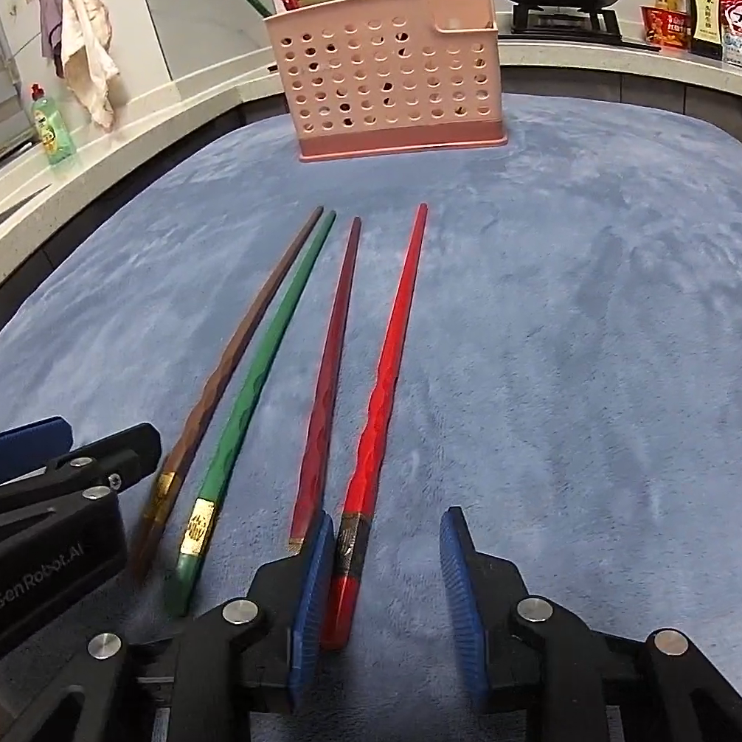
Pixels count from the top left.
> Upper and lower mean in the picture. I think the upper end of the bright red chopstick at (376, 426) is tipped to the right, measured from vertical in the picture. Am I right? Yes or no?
Yes
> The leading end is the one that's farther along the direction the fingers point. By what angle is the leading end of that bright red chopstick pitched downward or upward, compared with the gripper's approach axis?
36° upward
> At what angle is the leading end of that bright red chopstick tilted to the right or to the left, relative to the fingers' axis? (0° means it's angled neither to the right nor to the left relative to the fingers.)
11° to the right
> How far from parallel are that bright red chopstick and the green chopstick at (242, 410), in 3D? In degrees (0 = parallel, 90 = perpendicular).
2°
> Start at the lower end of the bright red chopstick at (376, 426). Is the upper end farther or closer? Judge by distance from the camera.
Farther
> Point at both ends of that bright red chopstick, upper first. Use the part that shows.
(424, 203) and (330, 649)
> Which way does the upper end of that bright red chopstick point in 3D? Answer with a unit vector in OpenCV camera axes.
[0.18, -0.71, 0.68]
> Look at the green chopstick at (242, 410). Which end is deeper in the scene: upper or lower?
The upper end
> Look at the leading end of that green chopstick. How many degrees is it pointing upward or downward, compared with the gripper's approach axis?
36° upward
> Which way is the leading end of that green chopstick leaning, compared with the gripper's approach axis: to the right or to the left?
To the right
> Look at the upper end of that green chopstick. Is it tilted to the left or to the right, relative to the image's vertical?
To the right
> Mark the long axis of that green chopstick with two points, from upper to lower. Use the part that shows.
(333, 211) and (173, 616)
